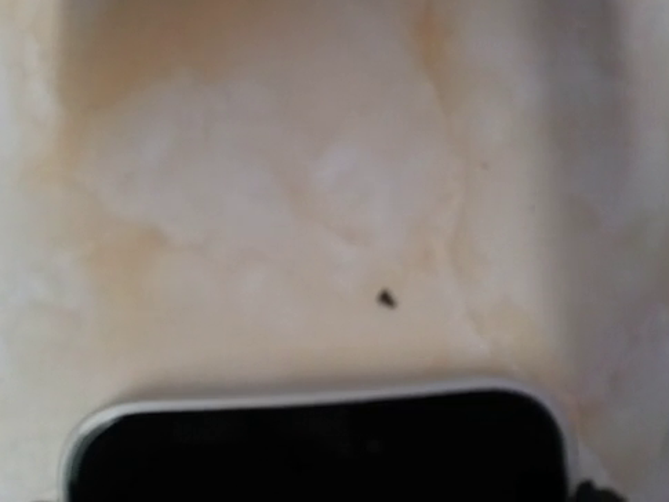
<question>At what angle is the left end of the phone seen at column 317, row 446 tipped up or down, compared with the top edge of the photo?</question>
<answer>down by 1°</answer>
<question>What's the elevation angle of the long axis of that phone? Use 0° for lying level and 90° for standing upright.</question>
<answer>1°</answer>
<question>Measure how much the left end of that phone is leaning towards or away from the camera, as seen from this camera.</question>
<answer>towards by 3°</answer>
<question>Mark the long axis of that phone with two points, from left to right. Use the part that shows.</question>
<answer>column 66, row 440 and column 568, row 436</answer>
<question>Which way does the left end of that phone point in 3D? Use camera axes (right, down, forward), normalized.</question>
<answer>[-1.00, 0.00, -0.08]</answer>
